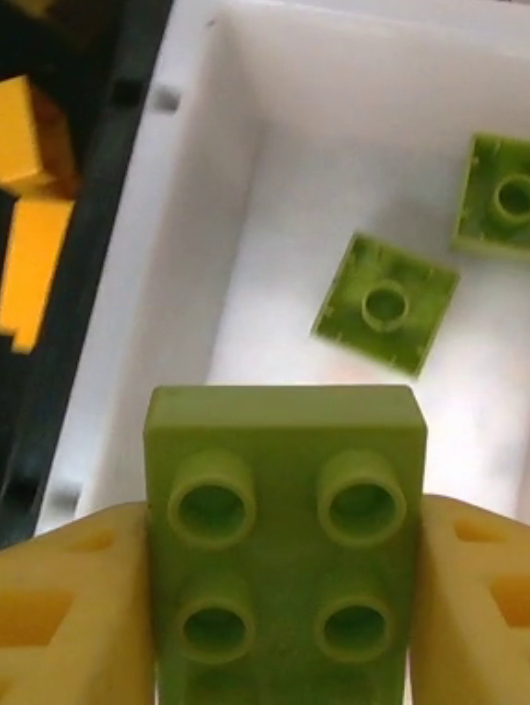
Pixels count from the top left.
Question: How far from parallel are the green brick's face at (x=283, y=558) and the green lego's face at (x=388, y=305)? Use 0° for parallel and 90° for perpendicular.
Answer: 27°

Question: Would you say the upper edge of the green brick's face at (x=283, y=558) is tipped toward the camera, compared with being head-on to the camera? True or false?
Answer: true

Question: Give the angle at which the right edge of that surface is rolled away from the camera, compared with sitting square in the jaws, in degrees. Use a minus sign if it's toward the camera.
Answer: 0

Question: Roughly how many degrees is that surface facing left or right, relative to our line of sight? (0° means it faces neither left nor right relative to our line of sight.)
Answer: 2° right

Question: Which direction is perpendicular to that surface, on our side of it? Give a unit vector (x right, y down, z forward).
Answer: x=0.00, y=0.34, z=-0.94

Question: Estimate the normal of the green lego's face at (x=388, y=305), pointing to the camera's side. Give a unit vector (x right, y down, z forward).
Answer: x=-0.11, y=-0.11, z=-0.99

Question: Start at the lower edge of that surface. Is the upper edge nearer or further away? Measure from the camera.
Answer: further away

